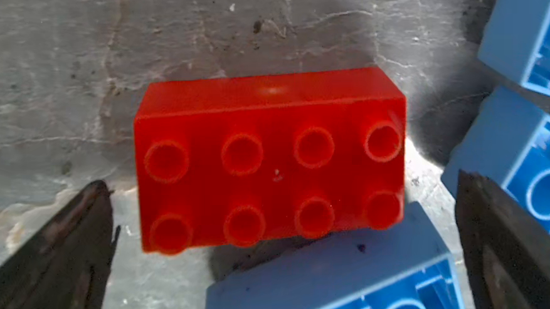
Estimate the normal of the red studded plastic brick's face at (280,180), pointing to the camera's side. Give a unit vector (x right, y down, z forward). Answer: (0.10, 0.43, -0.90)
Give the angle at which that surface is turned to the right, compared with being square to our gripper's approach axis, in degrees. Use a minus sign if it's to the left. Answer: 8
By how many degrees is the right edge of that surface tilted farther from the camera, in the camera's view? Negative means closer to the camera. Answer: 7
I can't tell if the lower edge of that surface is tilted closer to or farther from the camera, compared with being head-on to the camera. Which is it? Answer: Farther from the camera.
